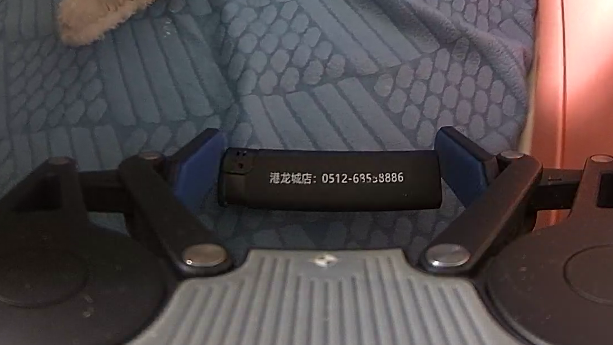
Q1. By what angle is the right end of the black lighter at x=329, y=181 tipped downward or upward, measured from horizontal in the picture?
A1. 0 degrees

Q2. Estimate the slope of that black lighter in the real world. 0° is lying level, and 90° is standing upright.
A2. 4 degrees

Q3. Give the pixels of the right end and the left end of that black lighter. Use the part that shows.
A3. x=441, y=178 and x=217, y=178

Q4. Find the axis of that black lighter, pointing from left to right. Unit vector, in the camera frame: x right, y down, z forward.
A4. [1.00, 0.01, -0.01]

